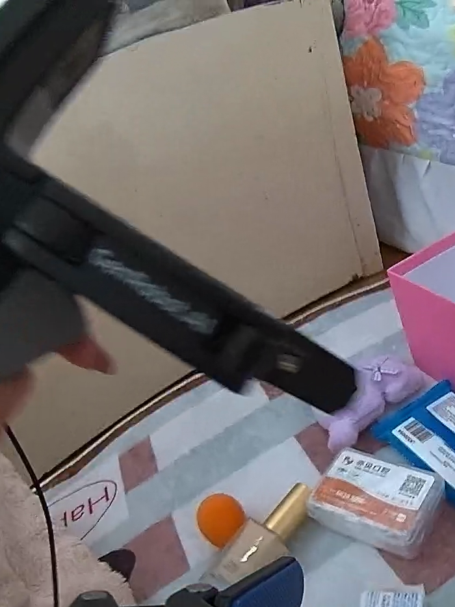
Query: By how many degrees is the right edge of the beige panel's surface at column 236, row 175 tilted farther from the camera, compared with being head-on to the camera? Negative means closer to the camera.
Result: 14
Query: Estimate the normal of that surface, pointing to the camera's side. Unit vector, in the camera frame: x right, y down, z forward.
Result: x=0.25, y=0.30, z=-0.92
